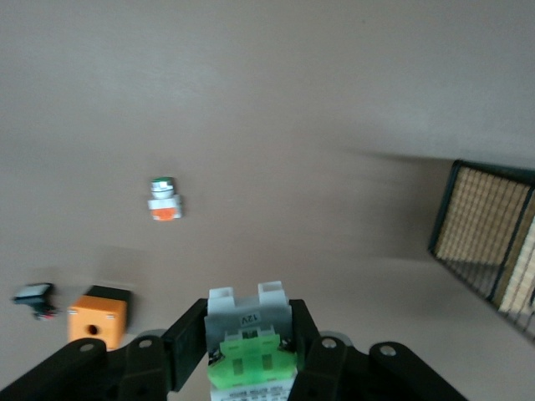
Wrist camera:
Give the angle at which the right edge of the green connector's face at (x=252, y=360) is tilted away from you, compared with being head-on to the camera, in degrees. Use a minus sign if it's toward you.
5
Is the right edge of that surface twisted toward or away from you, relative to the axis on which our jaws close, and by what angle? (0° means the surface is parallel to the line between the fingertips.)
Away from me by 8°.
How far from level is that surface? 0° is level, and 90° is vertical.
15°.
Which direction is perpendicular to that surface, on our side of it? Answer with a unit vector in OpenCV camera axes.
x=0.12, y=0.04, z=-0.99
